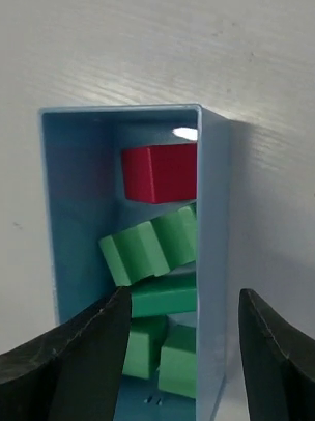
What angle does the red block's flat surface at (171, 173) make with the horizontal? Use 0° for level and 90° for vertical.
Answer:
43 degrees
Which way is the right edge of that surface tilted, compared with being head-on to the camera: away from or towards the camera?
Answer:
away from the camera
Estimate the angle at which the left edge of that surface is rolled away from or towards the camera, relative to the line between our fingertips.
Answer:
29 degrees towards the camera
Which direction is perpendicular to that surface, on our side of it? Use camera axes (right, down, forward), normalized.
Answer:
x=0.38, y=0.11, z=-0.92
